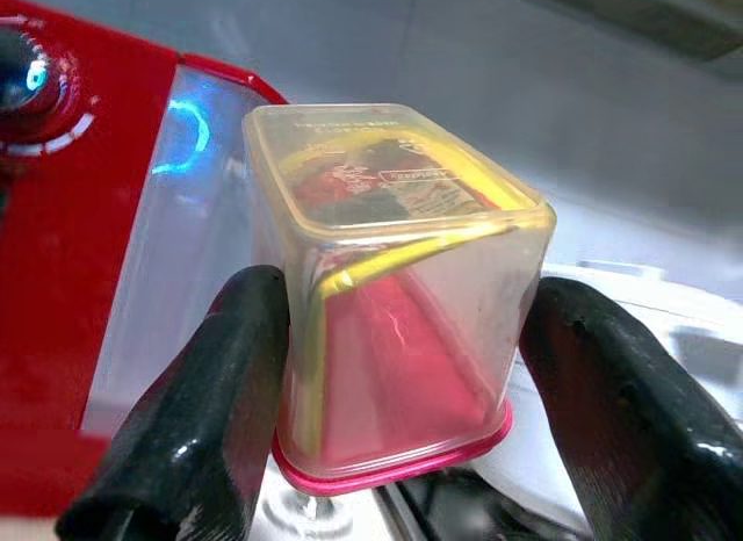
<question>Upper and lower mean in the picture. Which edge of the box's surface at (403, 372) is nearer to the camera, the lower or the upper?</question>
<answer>Upper.</answer>
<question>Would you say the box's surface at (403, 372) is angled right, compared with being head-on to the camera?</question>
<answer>Yes.</answer>
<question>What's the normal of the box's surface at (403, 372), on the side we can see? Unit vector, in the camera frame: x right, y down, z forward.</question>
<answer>(0.26, 0.49, -0.83)</answer>
